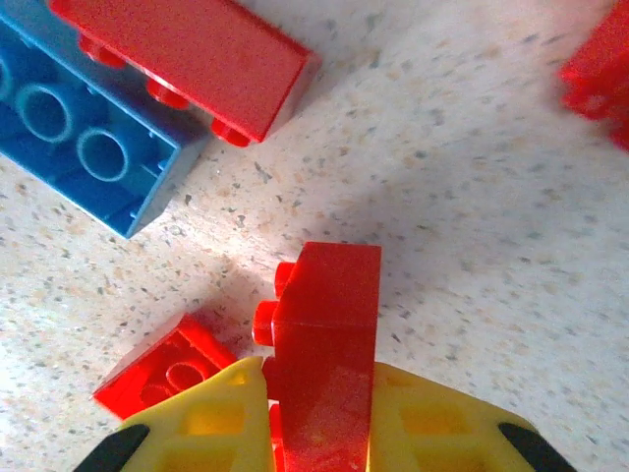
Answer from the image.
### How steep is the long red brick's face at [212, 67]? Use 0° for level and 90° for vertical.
1°.

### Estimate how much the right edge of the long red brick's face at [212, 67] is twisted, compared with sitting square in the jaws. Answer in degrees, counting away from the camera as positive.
-6

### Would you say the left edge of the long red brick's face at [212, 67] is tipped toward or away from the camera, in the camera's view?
Away from the camera.

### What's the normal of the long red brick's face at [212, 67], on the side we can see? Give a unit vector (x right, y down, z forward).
(-0.11, 0.39, -0.91)

